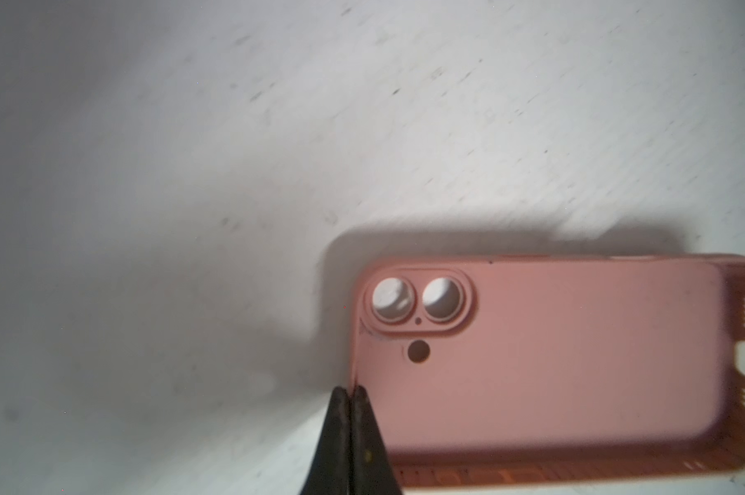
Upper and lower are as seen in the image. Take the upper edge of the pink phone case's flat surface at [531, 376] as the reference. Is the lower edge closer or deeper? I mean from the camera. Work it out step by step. Normal (right, down, forward): (0.15, 0.11, -0.98)
Result: deeper
